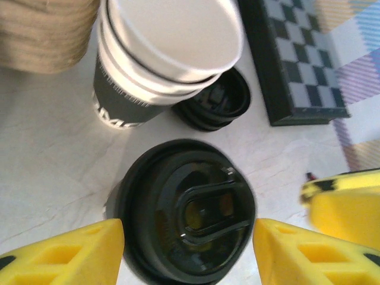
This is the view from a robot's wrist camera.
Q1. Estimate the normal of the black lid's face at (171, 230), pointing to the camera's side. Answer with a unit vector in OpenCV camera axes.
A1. [0.55, -0.23, -0.81]

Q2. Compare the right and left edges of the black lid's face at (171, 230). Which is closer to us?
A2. The left edge.

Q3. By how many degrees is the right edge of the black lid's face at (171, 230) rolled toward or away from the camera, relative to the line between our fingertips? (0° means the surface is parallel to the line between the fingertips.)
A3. 33° away from the camera.

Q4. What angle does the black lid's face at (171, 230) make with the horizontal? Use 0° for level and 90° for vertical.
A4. 3°.

